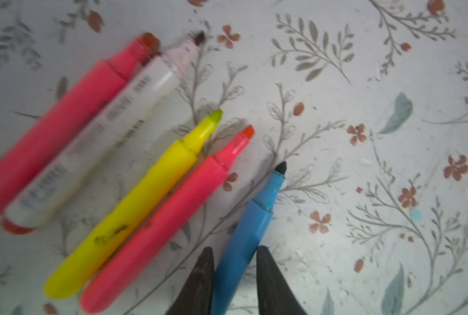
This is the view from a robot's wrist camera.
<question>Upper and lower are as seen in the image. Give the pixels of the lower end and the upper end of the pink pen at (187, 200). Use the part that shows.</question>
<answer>(85, 311) and (253, 128)</answer>
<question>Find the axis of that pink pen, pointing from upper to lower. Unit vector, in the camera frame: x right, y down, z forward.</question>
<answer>[-0.70, 0.72, -0.03]</answer>
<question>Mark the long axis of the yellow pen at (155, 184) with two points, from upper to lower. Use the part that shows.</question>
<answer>(221, 110) and (52, 298)</answer>
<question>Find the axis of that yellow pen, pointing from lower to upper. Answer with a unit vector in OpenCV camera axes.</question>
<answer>[0.68, -0.73, 0.04]</answer>
